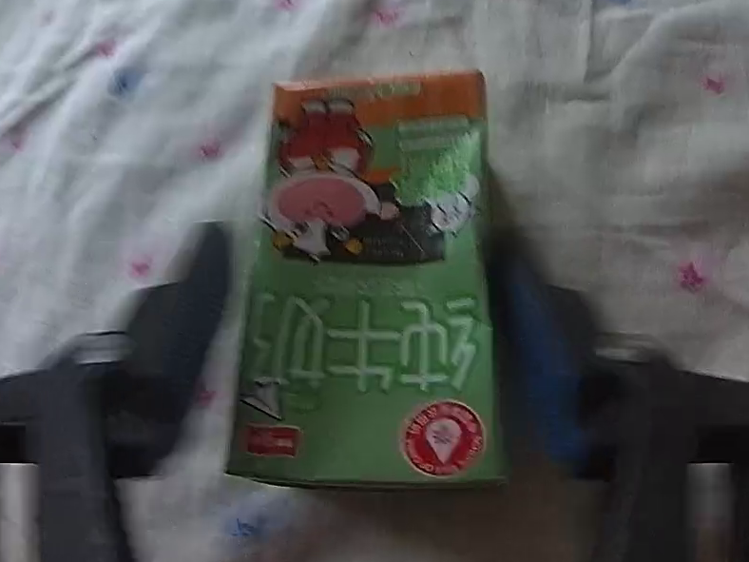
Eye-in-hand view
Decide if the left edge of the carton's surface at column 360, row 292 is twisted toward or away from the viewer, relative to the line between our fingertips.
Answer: Away from the viewer.
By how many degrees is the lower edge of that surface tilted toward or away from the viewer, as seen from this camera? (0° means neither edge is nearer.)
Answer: Toward the viewer by 12°.
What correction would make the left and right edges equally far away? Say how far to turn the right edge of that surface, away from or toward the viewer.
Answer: Turn it away from the viewer by 11°.
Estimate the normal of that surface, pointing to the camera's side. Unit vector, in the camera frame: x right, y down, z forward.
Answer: x=-0.17, y=-0.23, z=-0.96
